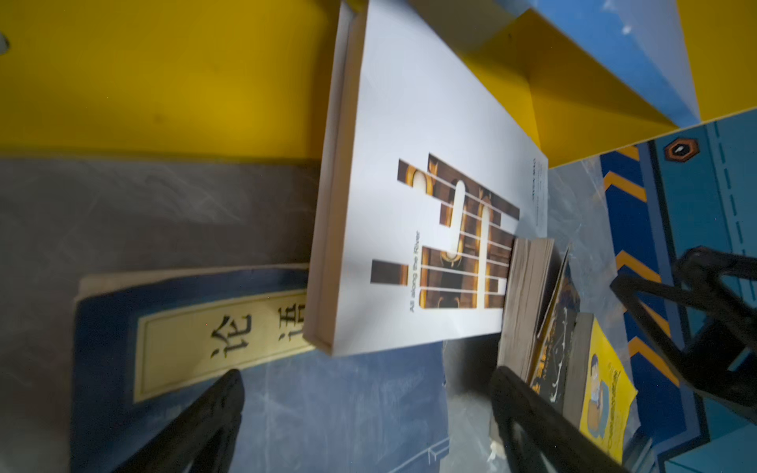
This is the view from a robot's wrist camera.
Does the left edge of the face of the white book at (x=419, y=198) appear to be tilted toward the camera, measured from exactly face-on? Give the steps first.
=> Normal (right, down, forward): [0.69, -0.03, -0.73]
Result: Yep
